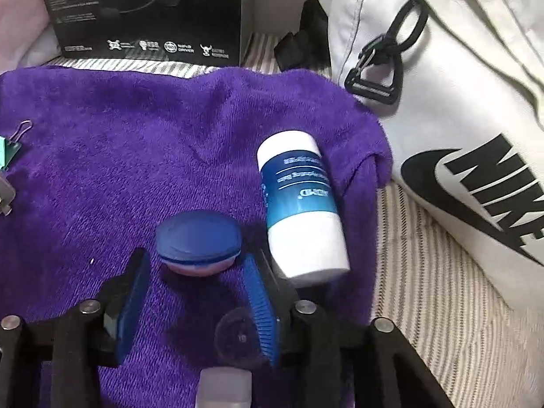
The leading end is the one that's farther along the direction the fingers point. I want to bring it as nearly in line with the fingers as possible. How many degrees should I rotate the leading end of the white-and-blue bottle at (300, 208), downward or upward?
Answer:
Turn it 41° downward.
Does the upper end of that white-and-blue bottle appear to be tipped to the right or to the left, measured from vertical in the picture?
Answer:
To the left.
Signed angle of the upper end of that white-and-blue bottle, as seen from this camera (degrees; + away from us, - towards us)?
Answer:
30
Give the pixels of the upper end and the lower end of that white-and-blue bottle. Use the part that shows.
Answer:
(280, 132) and (314, 285)
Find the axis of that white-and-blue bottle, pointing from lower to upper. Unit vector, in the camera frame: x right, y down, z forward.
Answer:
(-0.15, -0.86, 0.49)
